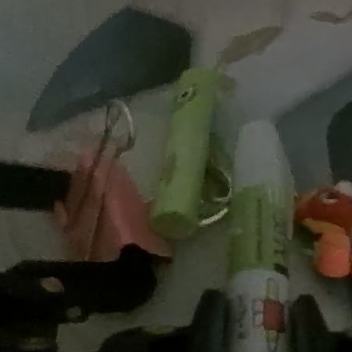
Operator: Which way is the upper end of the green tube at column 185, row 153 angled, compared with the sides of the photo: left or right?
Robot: Right.
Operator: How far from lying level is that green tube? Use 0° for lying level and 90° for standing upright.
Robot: 8 degrees.
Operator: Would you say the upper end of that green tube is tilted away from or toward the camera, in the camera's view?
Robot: Away from the camera.
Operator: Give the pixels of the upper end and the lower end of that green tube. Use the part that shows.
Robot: column 199, row 66 and column 173, row 240
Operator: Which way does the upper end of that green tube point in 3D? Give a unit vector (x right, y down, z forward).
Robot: x=0.12, y=-0.73, z=0.67
